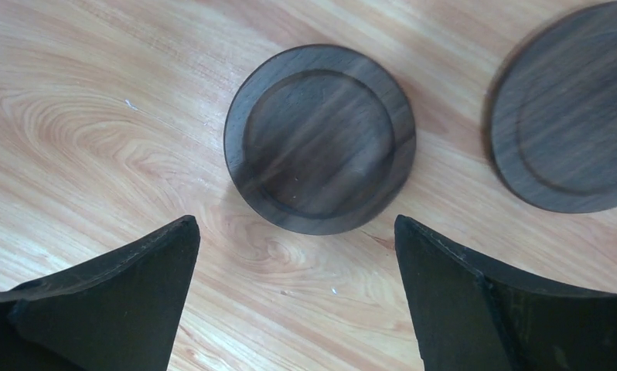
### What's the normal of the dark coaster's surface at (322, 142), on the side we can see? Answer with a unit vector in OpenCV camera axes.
[-0.06, 0.30, -0.95]

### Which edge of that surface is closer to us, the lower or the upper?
the upper edge

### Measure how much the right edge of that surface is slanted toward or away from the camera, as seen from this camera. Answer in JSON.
{"direction": "toward", "degrees": 1}

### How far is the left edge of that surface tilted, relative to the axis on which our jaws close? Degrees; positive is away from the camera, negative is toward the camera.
5

